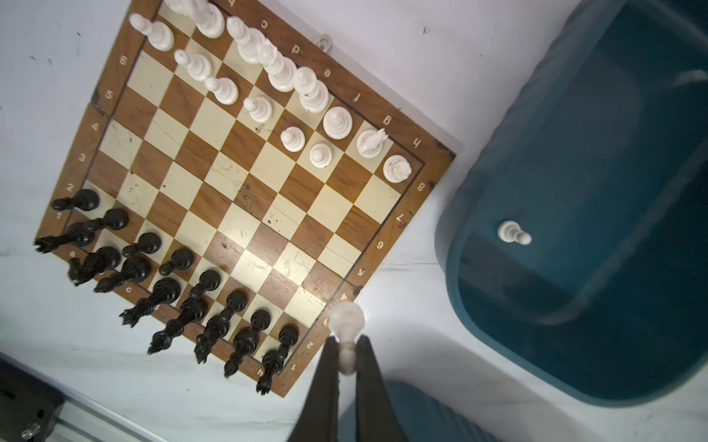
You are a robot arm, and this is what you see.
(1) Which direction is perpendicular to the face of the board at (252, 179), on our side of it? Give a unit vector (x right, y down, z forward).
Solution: (0.00, 0.23, -0.97)
